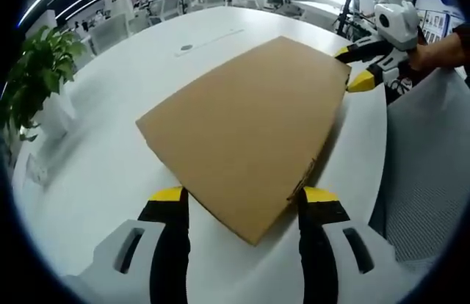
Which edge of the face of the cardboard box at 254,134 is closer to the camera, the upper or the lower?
The lower edge
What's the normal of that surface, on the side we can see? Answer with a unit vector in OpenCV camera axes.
(0.00, -0.44, -0.90)
